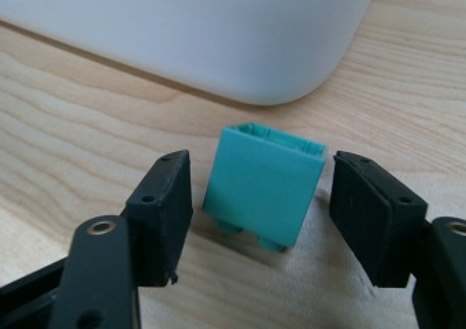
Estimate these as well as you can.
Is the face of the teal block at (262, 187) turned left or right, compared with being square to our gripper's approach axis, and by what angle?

20 degrees left.

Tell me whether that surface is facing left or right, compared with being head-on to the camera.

Left.

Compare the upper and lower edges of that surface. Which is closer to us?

Upper.

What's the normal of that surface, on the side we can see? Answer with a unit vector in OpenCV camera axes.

[-0.35, 0.15, -0.92]

